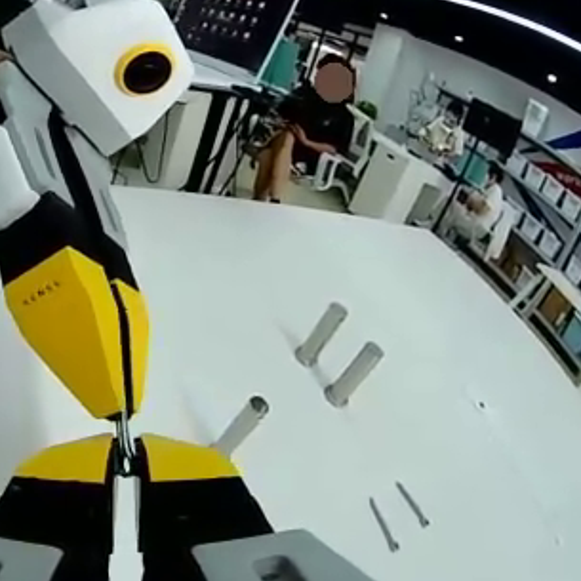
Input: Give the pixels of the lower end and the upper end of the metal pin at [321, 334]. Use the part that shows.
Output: [301, 362] and [341, 305]
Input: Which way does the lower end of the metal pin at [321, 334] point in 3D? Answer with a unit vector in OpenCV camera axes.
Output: (-0.47, 0.77, 0.44)
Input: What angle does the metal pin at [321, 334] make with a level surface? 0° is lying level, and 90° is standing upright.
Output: 88 degrees
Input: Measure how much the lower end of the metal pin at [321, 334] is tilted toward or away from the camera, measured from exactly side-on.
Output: away by 29 degrees
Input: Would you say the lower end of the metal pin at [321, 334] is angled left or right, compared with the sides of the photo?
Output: left
